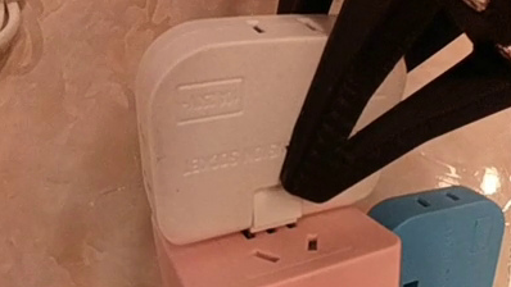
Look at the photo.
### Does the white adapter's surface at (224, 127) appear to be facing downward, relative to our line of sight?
Yes

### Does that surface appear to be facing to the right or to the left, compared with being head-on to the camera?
Right

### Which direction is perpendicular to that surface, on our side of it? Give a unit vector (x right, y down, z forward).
[0.37, 0.48, -0.79]

